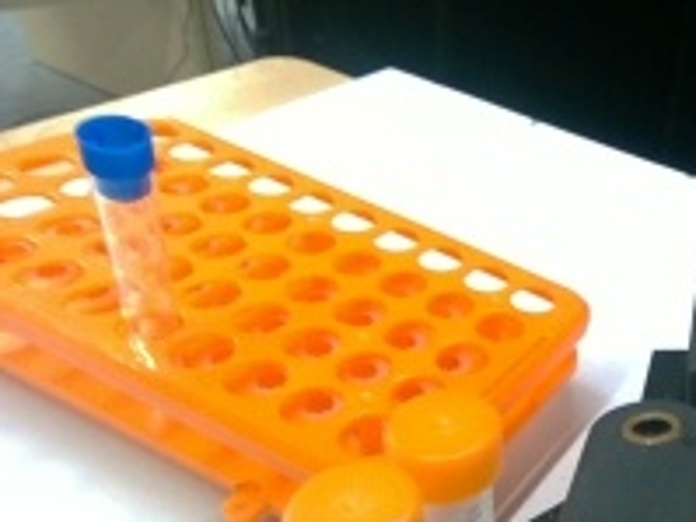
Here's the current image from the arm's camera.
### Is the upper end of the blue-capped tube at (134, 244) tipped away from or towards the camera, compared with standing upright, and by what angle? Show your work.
Ends: upper (109, 117); lower (159, 365)
Axis, lower to upper (right, down, forward): (0.04, -0.69, -0.72)
Up: (-0.08, -0.83, -0.56)
Result: 14 degrees towards the camera

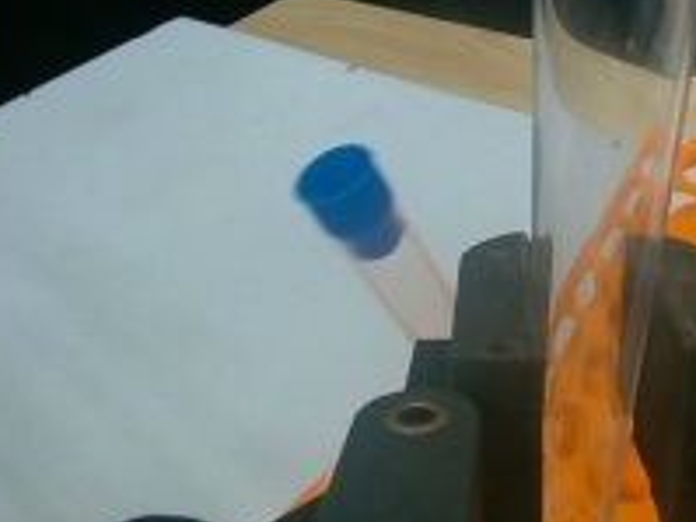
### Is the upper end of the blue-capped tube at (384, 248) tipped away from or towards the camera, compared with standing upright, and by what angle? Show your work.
Ends: upper (319, 156); lower (446, 337)
Axis, lower to upper (right, down, forward): (-0.46, -0.60, -0.66)
Up: (-0.29, -0.74, -0.60)
Result: 6 degrees towards the camera

